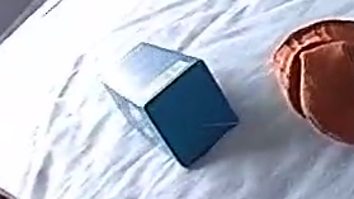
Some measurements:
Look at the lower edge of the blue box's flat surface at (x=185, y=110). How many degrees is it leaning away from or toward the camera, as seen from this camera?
7° away.
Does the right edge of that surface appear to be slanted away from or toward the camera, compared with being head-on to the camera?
Away.
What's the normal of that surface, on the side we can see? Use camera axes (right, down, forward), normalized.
[0.20, 0.11, -0.97]
